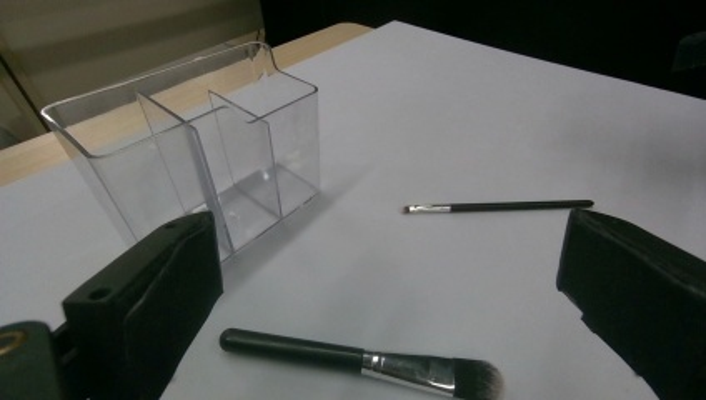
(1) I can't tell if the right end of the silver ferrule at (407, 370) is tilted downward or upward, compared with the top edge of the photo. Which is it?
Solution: Downward.
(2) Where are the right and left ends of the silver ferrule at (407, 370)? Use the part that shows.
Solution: (454, 377) and (362, 363)
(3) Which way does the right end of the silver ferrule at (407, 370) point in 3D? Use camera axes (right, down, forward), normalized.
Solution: (0.99, 0.12, -0.09)
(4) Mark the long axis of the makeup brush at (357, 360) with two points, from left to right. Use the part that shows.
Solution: (220, 337) and (501, 383)
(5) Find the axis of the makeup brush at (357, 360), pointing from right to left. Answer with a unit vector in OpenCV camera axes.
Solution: (-0.99, -0.13, 0.07)
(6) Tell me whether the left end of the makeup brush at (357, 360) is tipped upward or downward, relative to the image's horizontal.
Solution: Upward.
